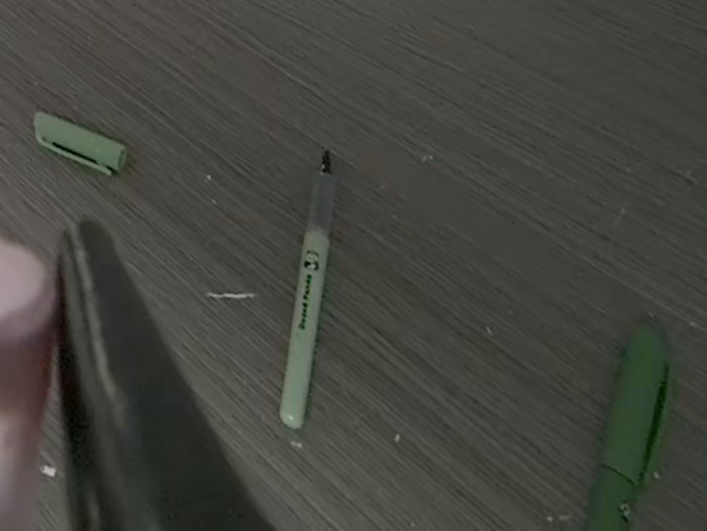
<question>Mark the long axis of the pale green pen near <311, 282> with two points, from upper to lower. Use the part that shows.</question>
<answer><328, 151> and <291, 428></answer>
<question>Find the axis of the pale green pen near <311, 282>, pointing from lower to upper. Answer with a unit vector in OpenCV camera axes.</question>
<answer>[0.19, -0.90, 0.38]</answer>
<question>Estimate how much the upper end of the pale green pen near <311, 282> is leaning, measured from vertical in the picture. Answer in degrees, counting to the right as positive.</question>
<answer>8</answer>
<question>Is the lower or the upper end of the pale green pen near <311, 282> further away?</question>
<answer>upper</answer>
